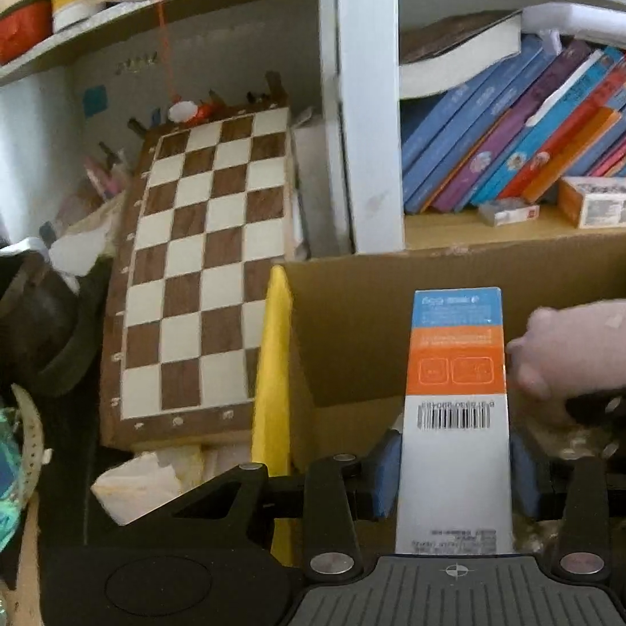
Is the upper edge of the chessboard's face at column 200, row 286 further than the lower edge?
Yes.
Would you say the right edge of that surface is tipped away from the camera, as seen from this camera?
No.
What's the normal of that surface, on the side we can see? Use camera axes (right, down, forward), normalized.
(-0.16, -0.40, -0.90)
